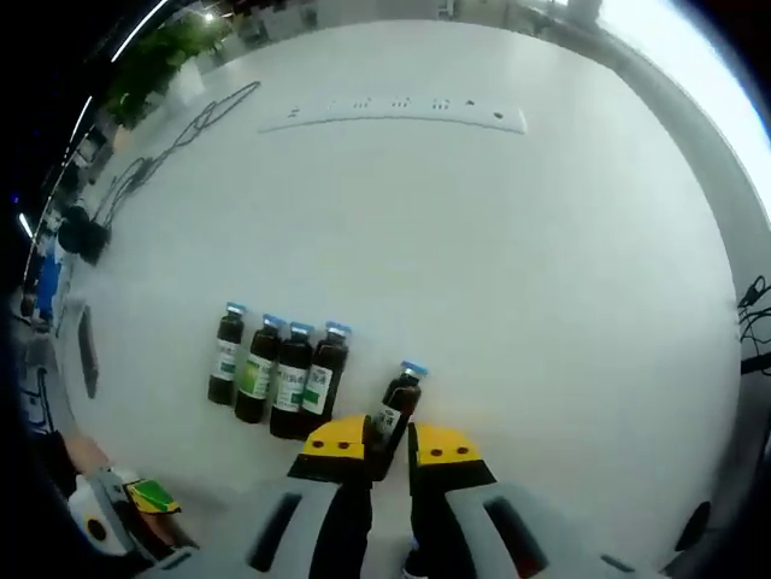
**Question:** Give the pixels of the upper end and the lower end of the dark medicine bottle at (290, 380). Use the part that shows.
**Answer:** (302, 323) and (282, 437)

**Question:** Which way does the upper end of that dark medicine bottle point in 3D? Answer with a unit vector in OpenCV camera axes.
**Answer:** (0.18, -0.93, 0.31)

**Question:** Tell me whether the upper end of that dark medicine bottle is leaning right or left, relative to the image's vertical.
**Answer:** Right.

